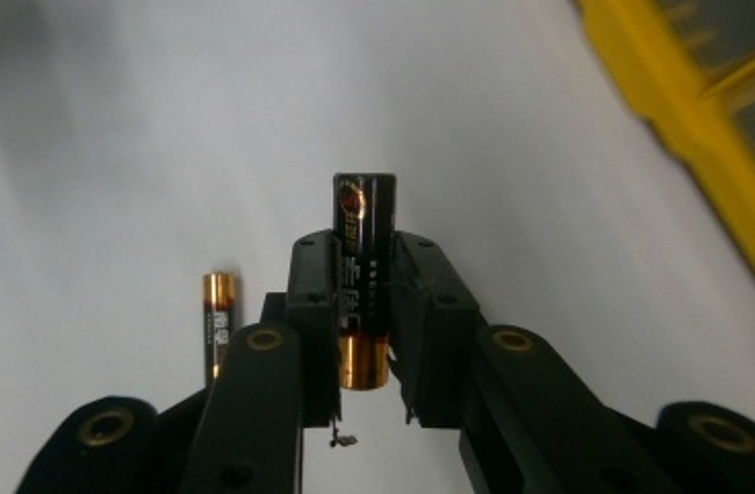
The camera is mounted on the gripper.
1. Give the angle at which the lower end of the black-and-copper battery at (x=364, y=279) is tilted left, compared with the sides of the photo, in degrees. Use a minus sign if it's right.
1
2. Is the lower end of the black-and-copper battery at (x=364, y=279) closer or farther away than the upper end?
farther away
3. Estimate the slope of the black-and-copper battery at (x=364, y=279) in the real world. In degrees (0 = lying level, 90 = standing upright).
20°
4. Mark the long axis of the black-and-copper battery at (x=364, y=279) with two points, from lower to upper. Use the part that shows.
(x=363, y=388) and (x=365, y=173)
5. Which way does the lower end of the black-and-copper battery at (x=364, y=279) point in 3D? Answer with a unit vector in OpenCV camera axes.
[-0.01, 0.99, 0.17]
